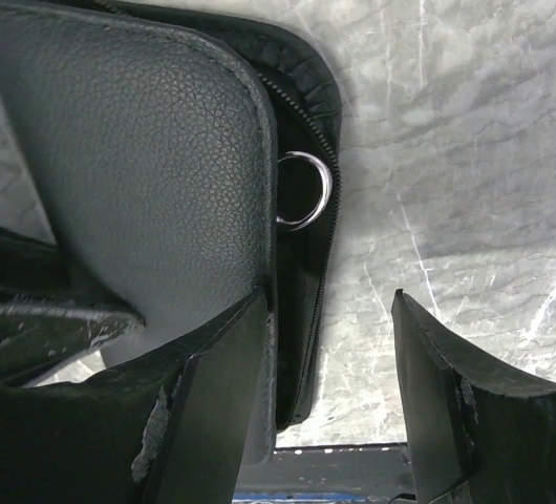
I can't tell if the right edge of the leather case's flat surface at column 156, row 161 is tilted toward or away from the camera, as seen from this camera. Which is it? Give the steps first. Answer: Normal (right, down, forward): [-0.28, 0.52, -0.81]
Result: toward the camera
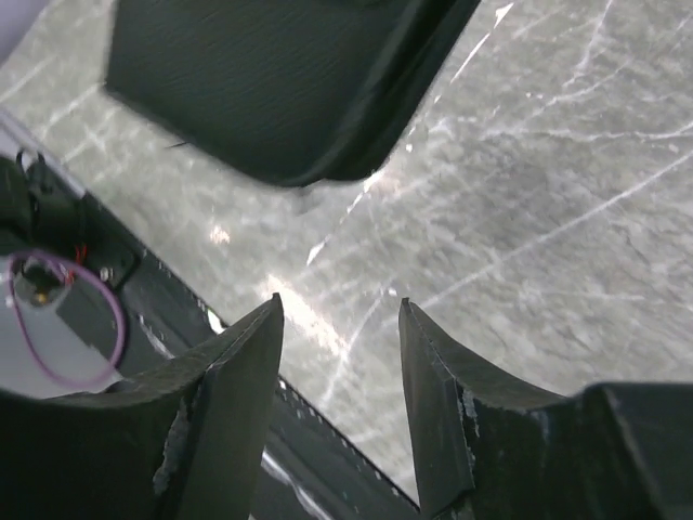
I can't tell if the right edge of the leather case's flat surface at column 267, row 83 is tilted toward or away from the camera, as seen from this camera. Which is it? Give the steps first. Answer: Normal (right, down, forward): [-0.21, 0.42, -0.88]
Result: toward the camera
